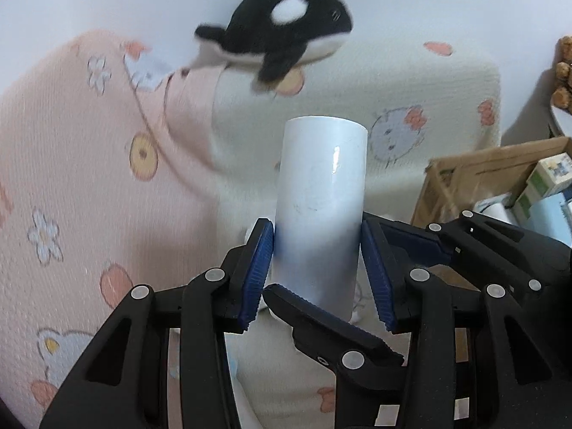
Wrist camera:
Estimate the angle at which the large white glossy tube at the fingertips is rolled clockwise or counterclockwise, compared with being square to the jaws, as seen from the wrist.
5° clockwise
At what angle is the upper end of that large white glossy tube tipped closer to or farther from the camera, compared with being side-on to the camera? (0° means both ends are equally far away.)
8° closer to the camera
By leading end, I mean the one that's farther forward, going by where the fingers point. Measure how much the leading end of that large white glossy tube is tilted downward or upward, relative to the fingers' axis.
68° upward
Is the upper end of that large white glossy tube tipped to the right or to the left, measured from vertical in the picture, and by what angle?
5° to the right
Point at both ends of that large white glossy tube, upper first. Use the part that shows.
(330, 117) and (311, 318)
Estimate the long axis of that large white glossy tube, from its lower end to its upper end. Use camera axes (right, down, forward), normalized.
(0.09, -0.99, -0.11)
